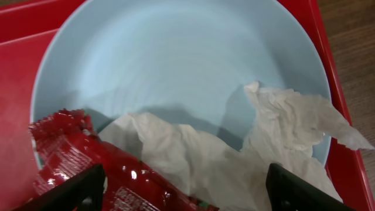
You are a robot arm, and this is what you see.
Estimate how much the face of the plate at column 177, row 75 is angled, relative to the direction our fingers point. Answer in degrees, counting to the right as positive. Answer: 3
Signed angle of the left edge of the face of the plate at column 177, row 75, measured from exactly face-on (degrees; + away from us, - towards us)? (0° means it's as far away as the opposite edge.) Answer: 0
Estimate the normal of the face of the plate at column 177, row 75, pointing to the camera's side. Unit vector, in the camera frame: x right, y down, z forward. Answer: [0.05, 0.02, -1.00]
